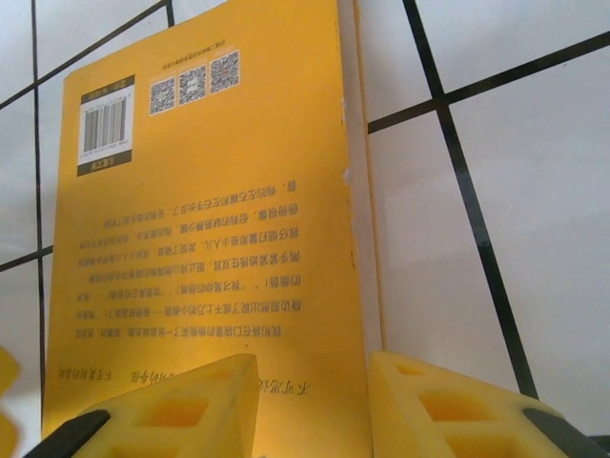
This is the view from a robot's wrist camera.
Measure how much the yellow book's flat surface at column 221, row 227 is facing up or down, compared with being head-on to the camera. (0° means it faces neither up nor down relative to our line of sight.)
11 deg up
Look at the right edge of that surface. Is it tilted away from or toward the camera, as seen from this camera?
toward
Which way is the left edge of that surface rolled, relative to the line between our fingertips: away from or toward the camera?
away
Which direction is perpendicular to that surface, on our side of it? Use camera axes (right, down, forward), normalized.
x=-0.43, y=-0.15, z=-0.89
